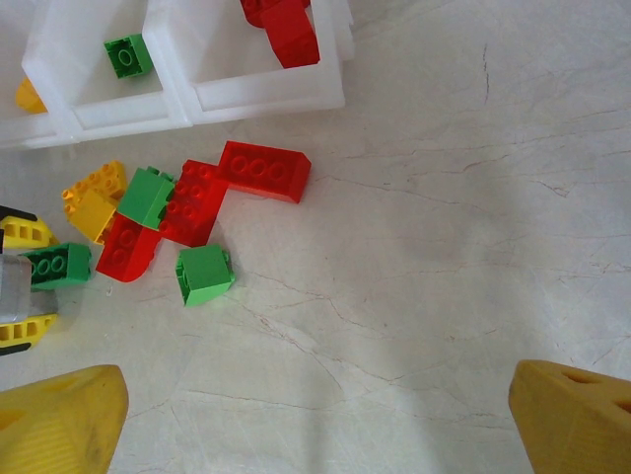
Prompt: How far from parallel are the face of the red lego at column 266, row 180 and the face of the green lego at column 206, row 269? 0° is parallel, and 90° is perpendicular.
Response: 47 degrees

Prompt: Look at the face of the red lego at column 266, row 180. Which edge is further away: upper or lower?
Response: upper

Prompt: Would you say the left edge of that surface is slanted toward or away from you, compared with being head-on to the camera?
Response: away

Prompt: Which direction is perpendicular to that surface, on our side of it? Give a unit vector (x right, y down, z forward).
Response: (-0.35, -0.21, -0.91)

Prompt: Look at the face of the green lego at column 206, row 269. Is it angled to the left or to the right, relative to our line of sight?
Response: right

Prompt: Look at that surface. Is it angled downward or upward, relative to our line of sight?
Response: up

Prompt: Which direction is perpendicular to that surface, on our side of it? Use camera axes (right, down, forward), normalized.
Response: (0.38, -0.50, -0.78)

